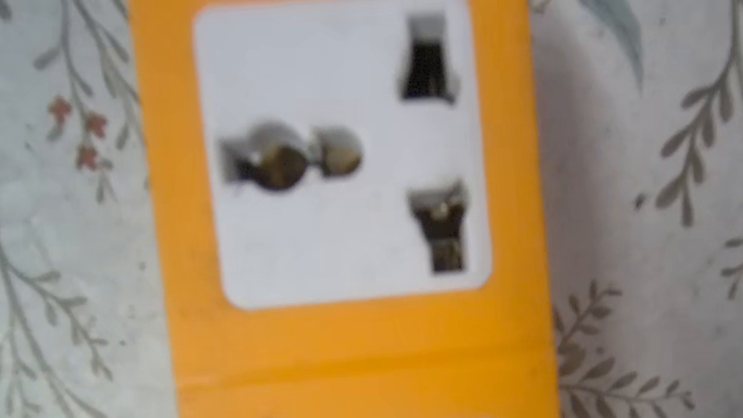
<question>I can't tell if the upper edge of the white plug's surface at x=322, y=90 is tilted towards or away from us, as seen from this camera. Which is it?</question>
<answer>Away from us</answer>
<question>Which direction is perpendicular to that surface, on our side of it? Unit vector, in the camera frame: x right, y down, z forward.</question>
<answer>(-0.06, -0.37, -0.93)</answer>
